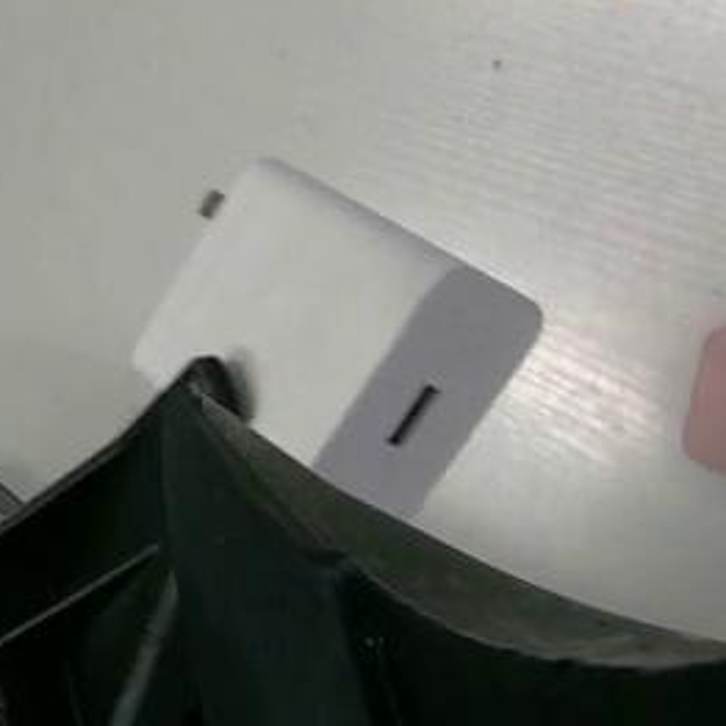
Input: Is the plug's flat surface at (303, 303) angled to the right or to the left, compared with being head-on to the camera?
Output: left
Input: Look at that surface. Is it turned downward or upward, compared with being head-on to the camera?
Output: up
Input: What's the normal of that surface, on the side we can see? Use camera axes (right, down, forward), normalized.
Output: [-0.60, -0.25, -0.76]
